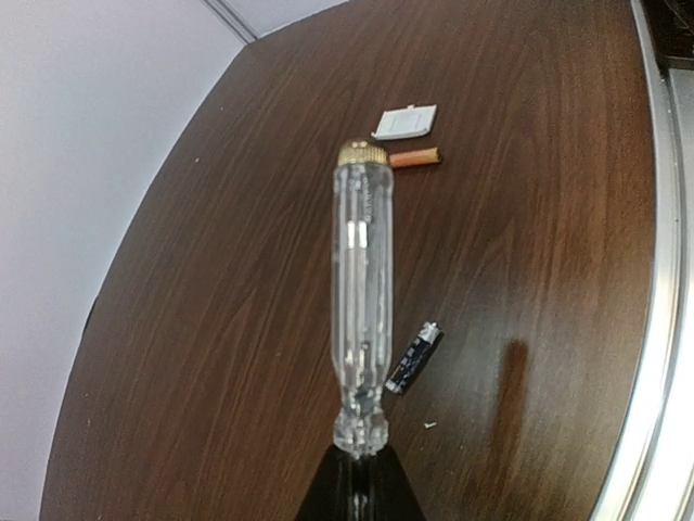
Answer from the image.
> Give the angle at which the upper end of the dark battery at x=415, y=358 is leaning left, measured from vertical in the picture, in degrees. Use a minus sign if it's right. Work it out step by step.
Ends: upper x=438, y=324; lower x=392, y=392
Result: -34
